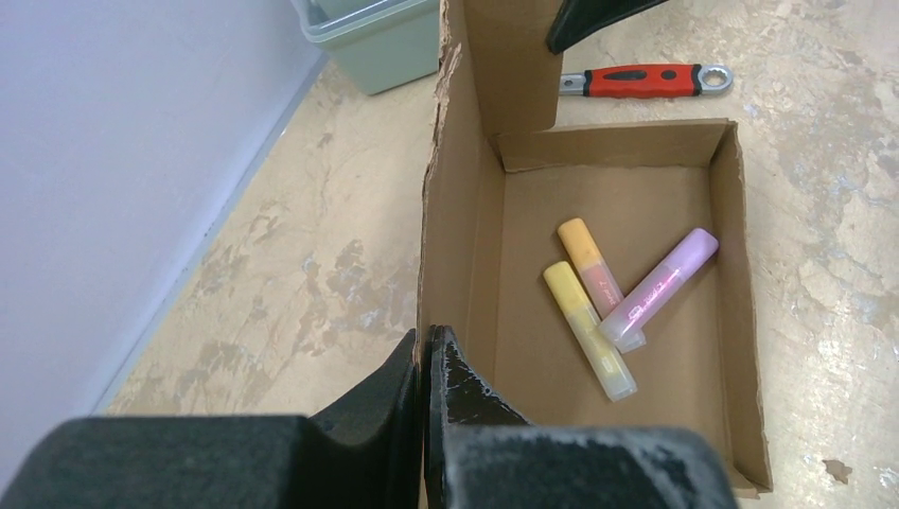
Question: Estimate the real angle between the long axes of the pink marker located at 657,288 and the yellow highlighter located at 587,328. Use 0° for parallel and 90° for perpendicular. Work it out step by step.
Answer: Ends: lower 608,339; upper 709,234
Axis, upper to lower (right, down, forward): x=-0.71, y=0.71, z=-0.02
Other ends: upper 553,264; lower 624,397
Other axis, lower to upper: x=-0.37, y=-0.84, z=0.40
Result: 70°

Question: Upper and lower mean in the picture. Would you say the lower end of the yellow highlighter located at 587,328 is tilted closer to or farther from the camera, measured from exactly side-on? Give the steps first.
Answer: Ends: lower 624,397; upper 553,264
Axis, upper to lower (right, down, forward): x=0.37, y=0.84, z=-0.40
Result: closer

